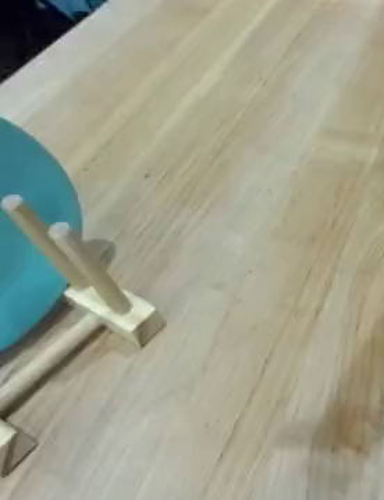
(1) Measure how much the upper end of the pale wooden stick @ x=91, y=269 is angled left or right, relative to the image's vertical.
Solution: 39 deg left
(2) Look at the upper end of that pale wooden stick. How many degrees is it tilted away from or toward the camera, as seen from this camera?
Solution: 45 deg toward
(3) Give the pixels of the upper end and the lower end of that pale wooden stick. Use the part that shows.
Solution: x=53, y=224 and x=126, y=312
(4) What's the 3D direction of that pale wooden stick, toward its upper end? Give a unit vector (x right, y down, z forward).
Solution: (-0.29, -0.62, -0.73)
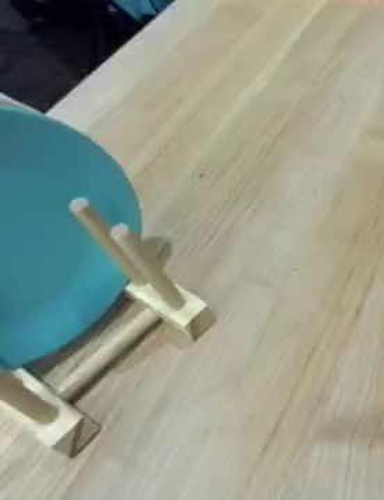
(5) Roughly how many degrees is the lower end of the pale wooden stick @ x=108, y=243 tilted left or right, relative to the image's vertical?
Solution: 39 deg right
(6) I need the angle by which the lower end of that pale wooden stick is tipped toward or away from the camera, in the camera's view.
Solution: 37 deg away
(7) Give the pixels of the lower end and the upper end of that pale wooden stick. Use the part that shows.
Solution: x=141, y=283 and x=73, y=200
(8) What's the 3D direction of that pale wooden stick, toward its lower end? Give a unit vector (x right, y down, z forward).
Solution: (0.38, 0.65, 0.66)
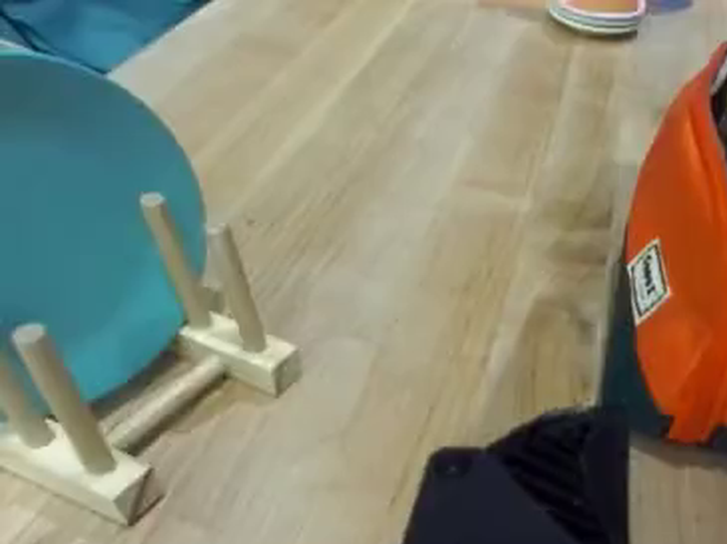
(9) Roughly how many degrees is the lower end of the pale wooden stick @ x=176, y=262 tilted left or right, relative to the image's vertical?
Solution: 23 deg right
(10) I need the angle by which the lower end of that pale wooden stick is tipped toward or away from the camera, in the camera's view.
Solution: 32 deg away
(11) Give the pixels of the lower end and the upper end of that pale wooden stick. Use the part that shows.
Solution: x=203, y=327 and x=147, y=193
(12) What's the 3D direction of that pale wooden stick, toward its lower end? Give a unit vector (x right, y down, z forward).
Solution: (0.15, 0.81, 0.57)
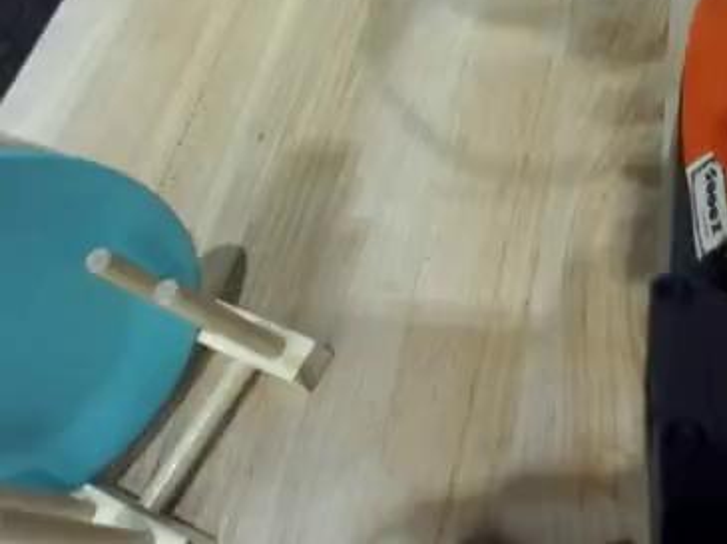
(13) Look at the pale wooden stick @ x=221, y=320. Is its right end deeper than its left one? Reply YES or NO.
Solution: YES
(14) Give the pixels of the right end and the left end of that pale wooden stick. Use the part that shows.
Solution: x=282, y=351 and x=155, y=287
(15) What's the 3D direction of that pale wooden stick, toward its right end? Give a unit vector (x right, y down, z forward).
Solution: (0.41, 0.36, 0.84)
